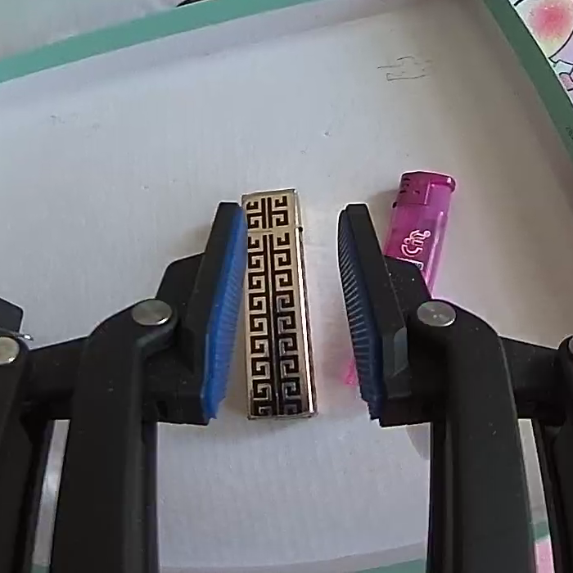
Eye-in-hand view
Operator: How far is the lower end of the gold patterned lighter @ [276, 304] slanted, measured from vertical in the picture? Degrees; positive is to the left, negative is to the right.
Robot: -1
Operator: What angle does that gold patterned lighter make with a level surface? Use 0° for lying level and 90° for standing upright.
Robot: 3 degrees.
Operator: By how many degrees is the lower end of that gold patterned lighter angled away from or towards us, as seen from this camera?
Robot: Towards by 13 degrees.
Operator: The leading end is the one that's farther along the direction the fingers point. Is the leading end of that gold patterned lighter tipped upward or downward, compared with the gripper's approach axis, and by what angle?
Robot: Up by 38 degrees.
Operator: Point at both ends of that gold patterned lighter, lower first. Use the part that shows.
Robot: [278, 418] and [274, 188]
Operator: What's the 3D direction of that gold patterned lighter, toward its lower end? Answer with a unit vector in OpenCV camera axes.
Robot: (0.02, 0.97, -0.26)
